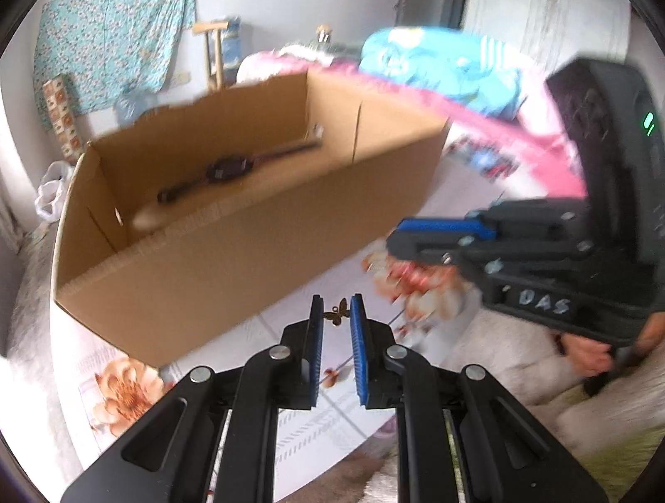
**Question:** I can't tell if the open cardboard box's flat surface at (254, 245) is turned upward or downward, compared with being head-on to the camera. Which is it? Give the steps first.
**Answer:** Normal (right, down, forward): x=0.61, y=0.67, z=-0.42
Result: Downward

